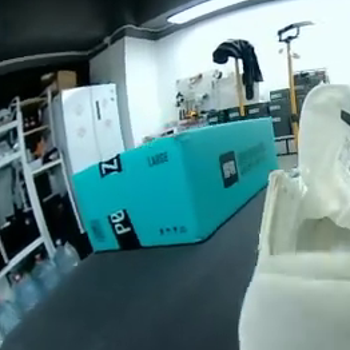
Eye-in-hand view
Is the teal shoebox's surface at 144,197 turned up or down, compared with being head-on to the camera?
down

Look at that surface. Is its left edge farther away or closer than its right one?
farther away

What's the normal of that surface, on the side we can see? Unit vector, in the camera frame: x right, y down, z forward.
[-0.56, 0.25, -0.79]

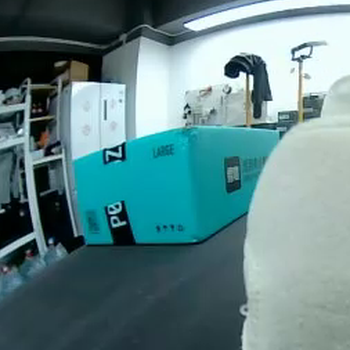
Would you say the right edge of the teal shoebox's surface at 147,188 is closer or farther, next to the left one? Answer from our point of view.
closer

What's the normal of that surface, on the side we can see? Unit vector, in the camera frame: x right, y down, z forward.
[-0.58, 0.14, -0.80]

